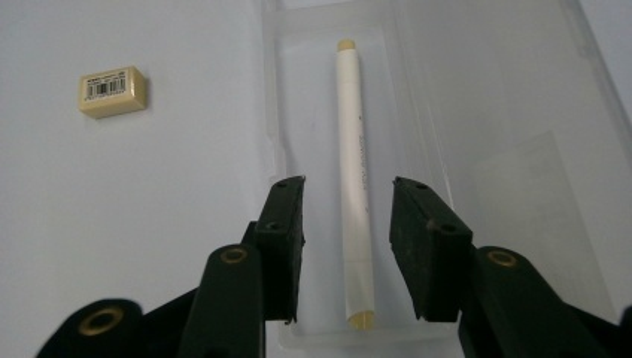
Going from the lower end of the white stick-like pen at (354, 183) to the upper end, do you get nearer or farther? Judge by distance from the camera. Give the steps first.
Ends: upper (347, 40); lower (361, 328)
Axis, lower to upper (right, down, forward): x=-0.01, y=-0.96, z=0.29
Result: farther

